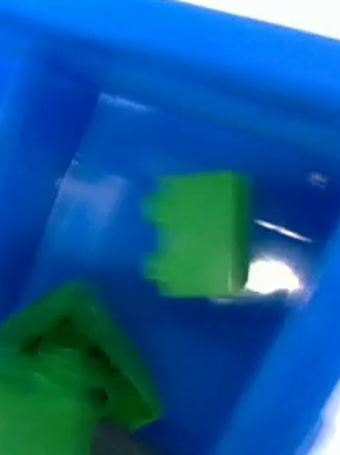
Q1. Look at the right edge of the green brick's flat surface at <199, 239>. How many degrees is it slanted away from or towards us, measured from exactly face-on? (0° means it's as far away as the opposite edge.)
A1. towards us by 6 degrees

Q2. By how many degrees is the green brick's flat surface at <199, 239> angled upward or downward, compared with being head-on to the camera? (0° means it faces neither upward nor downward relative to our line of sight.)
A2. 0 degrees

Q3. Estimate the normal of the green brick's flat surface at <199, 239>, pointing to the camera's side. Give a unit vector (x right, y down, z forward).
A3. (-0.15, -0.02, -0.99)

